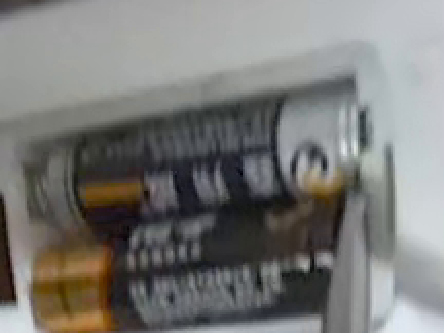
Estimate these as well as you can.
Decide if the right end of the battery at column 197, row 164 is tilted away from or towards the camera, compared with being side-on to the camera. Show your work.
Ends: right column 365, row 131; left column 31, row 197
Axis, left to right (right, down, forward): x=0.82, y=-0.14, z=-0.55
Result: towards

